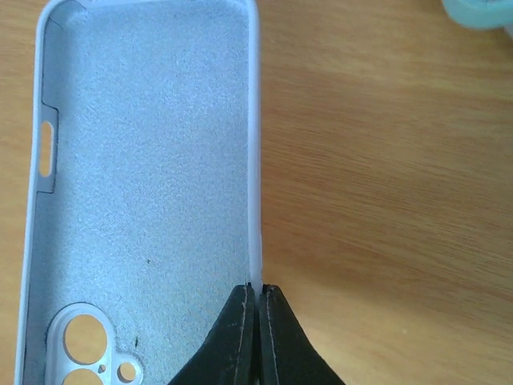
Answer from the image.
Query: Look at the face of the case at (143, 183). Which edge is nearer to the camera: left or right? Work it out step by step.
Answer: Normal (right, down, forward): [-0.13, -0.07, -0.99]
Result: right
